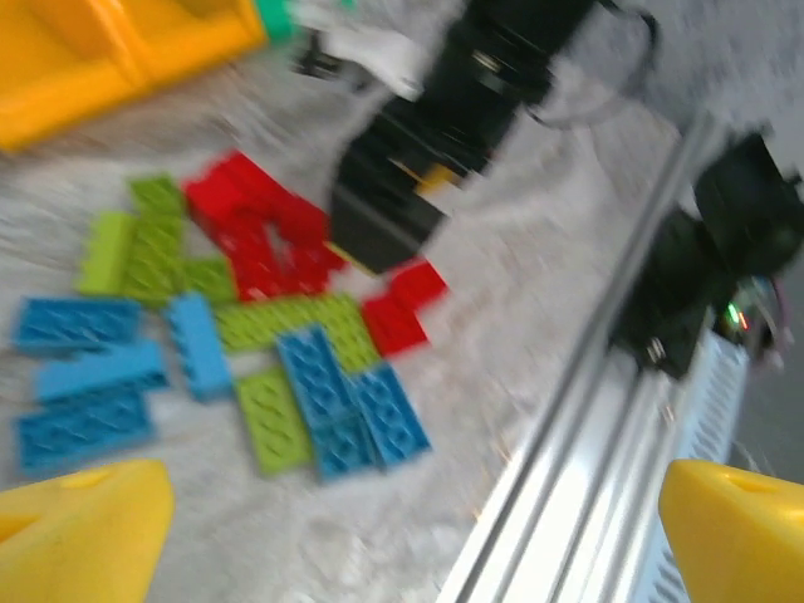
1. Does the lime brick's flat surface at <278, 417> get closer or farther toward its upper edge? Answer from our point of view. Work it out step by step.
Normal (right, down, forward): [0.15, -0.46, -0.87]
Result: farther
